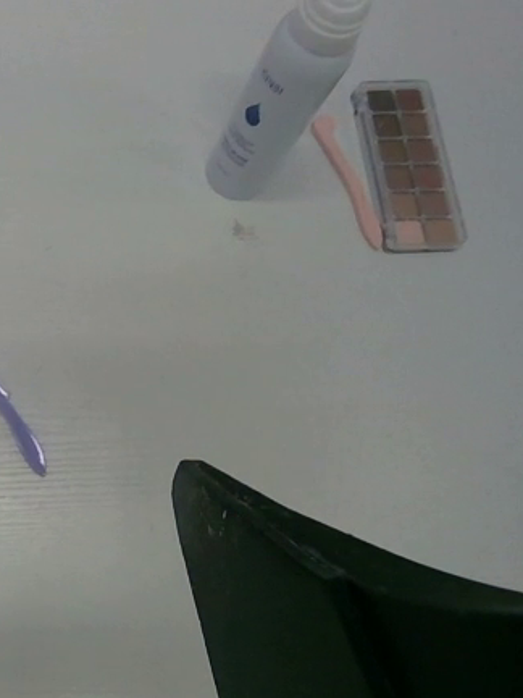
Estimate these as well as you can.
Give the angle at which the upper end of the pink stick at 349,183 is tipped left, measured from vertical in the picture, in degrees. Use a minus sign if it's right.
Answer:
26
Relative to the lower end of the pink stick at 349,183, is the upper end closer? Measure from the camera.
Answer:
no
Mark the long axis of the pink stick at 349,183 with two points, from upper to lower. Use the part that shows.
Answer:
316,116 and 382,249
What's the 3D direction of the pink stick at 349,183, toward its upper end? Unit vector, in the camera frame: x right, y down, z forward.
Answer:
(-0.37, -0.91, 0.17)
